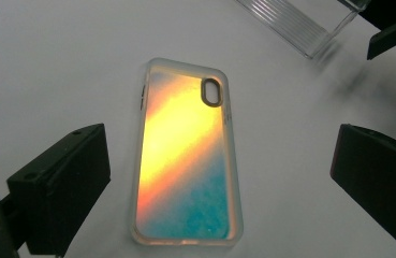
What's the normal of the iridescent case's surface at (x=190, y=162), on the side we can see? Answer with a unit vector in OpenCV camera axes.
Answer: [0.31, -0.48, -0.82]
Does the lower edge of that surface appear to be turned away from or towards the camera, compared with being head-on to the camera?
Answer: Towards
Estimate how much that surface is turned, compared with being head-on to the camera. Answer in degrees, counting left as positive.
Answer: -18
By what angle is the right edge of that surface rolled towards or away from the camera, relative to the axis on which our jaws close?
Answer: Away by 18°
